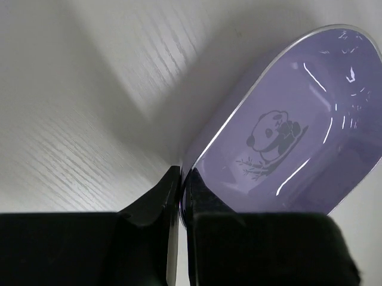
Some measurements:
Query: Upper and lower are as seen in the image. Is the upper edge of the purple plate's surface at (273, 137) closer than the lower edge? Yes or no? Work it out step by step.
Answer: Normal (right, down, forward): [0.30, 0.48, -0.82]
Result: yes
